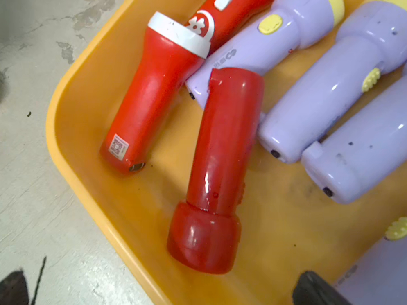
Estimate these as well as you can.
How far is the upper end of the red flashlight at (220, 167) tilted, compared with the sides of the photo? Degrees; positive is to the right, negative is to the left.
12
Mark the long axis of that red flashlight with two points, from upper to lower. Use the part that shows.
(241, 68) and (198, 270)
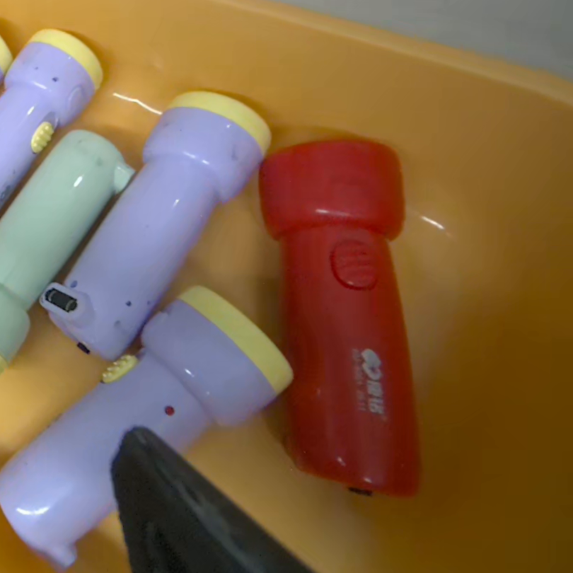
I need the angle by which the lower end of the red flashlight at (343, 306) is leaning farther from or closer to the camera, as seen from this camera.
Closer by 9 degrees.
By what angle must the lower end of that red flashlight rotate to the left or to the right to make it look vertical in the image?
Turn it left by 5 degrees.
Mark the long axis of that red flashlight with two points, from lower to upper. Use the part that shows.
(360, 492) and (327, 141)
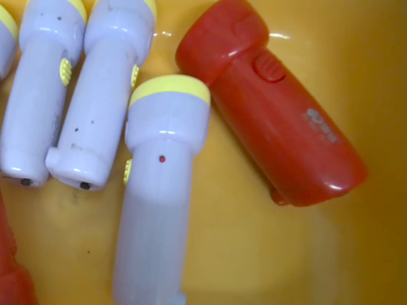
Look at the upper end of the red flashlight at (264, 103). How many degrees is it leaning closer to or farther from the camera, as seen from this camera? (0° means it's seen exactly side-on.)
Farther by 8 degrees.
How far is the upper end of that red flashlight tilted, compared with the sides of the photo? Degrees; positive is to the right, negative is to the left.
-33
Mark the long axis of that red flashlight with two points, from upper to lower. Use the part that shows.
(205, 12) and (326, 201)
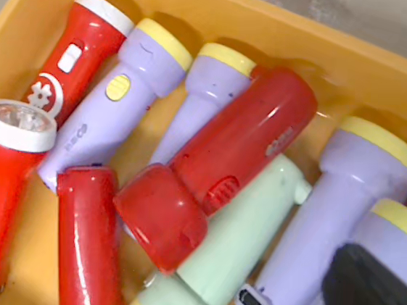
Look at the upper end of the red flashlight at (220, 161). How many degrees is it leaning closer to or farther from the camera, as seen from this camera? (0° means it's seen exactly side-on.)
Farther by 16 degrees.
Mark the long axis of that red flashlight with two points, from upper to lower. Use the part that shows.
(299, 76) and (141, 246)
